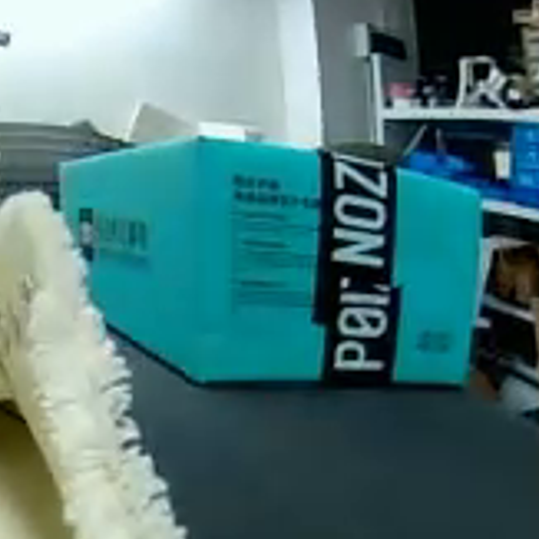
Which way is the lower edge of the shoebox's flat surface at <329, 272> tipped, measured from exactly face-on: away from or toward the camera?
Away.

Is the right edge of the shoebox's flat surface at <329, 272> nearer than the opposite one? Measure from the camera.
No.

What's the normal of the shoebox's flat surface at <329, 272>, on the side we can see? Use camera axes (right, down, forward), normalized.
(0.48, 0.13, -0.87)

